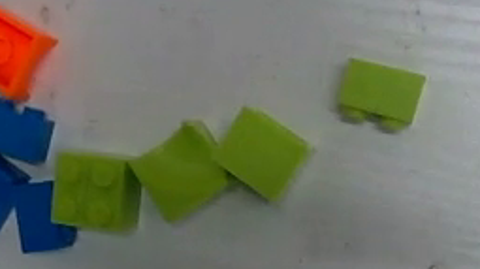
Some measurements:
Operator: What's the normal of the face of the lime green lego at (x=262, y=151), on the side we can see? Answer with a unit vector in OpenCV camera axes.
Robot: [-0.20, -0.06, -0.98]
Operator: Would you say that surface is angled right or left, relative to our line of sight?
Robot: Left.
